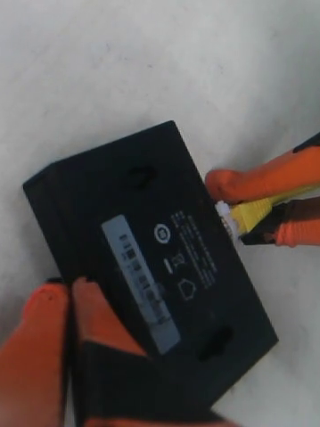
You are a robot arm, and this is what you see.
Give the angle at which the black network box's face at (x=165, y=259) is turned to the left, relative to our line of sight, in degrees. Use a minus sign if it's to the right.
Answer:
-42
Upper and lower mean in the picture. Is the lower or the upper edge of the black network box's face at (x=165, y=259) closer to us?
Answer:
the lower edge
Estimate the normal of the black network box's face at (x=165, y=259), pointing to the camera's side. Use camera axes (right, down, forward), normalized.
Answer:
[0.65, -0.20, -0.73]
